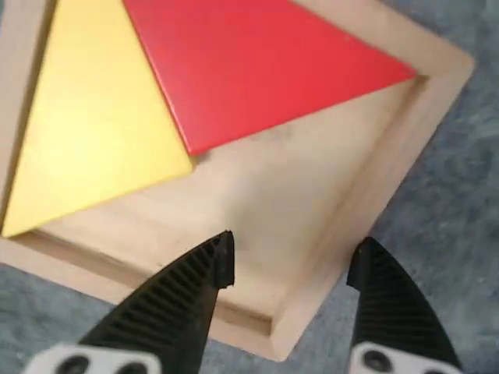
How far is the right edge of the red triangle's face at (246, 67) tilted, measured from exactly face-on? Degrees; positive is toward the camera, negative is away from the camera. 3
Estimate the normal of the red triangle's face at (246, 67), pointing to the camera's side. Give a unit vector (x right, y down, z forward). [-0.04, 0.34, -0.94]
